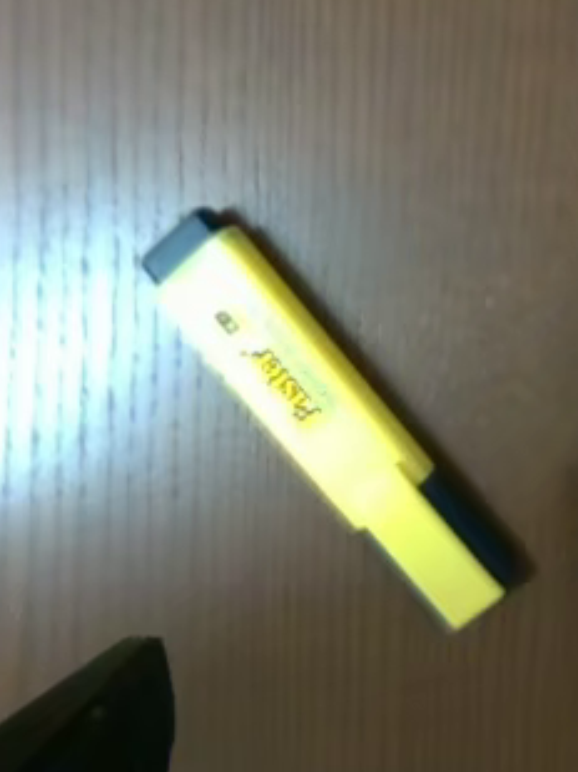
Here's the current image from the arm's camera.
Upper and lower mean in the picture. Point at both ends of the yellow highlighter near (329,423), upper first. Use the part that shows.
(167,233) and (489,608)
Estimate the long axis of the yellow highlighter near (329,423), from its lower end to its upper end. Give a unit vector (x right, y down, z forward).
x=-0.65, y=-0.76, z=0.06
